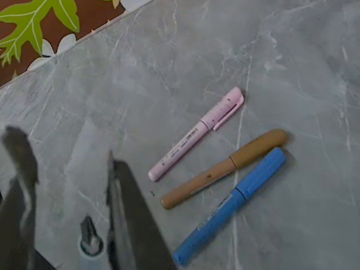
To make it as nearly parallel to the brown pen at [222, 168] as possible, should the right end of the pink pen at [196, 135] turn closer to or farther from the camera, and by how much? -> Turn it closer to the camera by 8 degrees.
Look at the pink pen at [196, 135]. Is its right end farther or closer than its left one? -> Farther.
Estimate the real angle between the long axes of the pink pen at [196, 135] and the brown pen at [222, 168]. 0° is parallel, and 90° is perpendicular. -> 13 degrees.
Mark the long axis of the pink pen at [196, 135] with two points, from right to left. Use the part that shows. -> [243, 92] and [149, 177]
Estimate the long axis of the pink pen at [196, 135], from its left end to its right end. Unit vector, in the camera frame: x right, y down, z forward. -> (0.75, -0.62, 0.23)
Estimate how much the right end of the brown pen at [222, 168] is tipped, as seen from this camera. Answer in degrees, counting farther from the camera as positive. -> 8
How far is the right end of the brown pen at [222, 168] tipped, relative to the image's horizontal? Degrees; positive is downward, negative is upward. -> -31
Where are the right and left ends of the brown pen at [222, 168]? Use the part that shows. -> [285, 131] and [161, 205]
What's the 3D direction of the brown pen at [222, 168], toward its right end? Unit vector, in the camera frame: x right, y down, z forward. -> (0.87, -0.49, 0.08)
